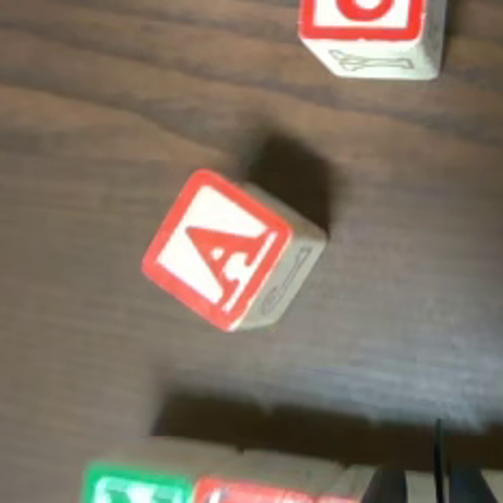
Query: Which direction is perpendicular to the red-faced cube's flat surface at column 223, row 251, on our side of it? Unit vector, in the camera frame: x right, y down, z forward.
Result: x=-0.39, y=-0.03, z=-0.92
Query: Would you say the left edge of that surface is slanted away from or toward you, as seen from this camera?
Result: Away from me
